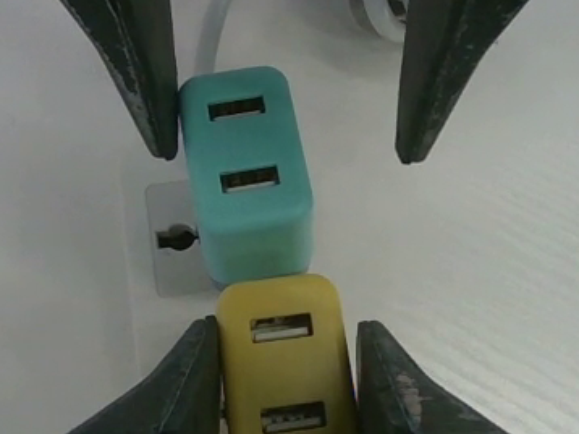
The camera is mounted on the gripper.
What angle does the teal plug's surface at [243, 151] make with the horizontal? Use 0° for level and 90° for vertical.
1 deg.
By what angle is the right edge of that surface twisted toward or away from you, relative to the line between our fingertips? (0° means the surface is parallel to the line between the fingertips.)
Away by 1 deg.
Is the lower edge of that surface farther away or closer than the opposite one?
Closer.
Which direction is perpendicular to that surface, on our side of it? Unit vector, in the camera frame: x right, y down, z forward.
(0.00, -0.36, -0.93)
